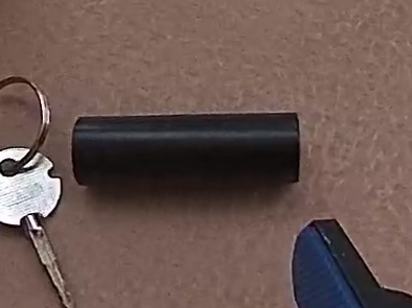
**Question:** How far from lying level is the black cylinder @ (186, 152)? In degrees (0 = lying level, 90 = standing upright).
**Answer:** 1 deg

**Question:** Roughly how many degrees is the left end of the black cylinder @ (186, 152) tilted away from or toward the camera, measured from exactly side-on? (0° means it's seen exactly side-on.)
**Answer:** 6 deg away from the camera

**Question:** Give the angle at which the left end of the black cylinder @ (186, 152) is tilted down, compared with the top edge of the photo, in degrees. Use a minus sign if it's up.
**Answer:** 3

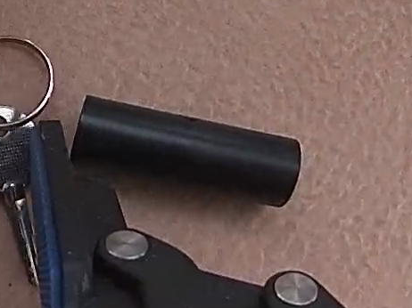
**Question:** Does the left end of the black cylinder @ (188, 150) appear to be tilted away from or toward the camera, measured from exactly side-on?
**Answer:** Toward the camera

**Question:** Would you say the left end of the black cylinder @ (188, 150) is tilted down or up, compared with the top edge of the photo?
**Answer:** Up

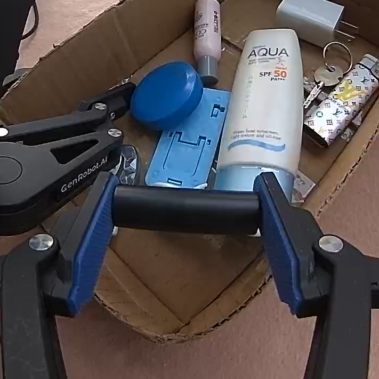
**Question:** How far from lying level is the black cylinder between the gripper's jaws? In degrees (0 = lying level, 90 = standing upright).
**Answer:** 10 deg

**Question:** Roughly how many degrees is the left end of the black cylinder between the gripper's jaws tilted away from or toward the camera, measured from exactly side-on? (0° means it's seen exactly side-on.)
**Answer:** 2 deg toward the camera

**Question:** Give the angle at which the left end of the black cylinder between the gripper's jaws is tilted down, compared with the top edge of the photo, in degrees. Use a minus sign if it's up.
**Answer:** -5

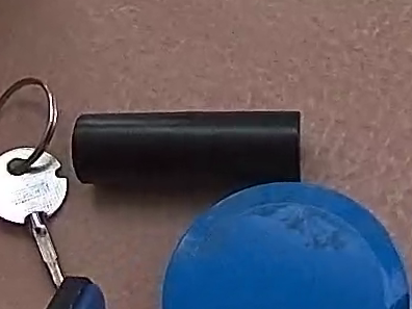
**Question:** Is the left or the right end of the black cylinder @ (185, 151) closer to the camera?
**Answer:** The right end

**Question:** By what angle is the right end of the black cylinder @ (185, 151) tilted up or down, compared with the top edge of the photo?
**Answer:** 1 deg down

